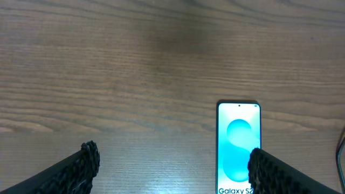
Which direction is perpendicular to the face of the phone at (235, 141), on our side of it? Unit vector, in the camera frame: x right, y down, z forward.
[0.04, -0.08, -1.00]

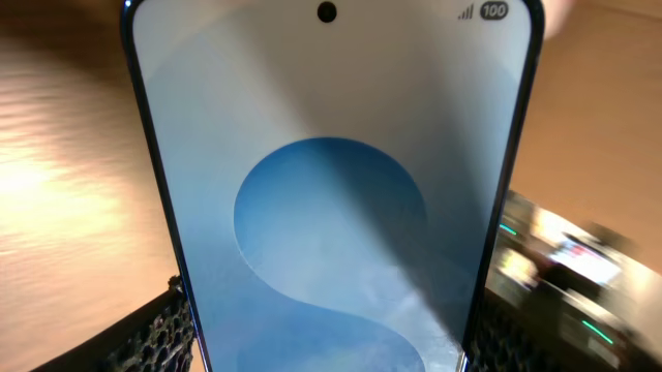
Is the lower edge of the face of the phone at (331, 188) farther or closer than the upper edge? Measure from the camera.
farther

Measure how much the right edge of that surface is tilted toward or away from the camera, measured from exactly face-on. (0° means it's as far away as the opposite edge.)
toward by 2 deg

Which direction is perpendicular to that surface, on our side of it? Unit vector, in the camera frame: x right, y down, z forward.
[-0.03, 0.39, -0.92]

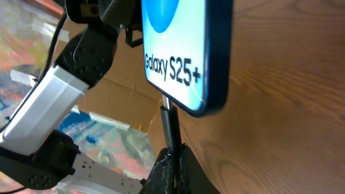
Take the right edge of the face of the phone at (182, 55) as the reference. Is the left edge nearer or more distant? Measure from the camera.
more distant

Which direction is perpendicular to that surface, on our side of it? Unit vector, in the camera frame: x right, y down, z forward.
[-0.90, 0.14, -0.41]

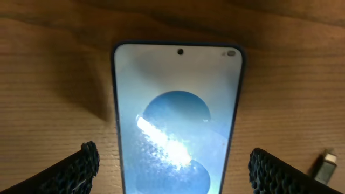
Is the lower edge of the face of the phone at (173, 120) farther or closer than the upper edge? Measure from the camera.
farther

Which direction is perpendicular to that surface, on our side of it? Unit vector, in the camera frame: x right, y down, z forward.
[0.09, 0.36, -0.93]

